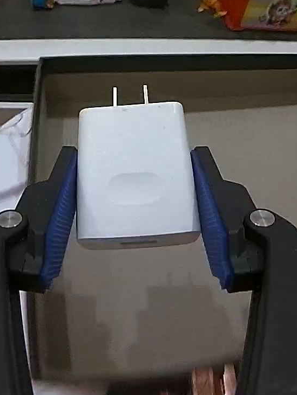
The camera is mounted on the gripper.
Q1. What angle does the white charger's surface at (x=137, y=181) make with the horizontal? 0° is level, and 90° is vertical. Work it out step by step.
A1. Normal (right, down, forward): x=-0.04, y=-0.19, z=-0.98
Up: x=0.11, y=-0.44, z=-0.89
Result: 17°

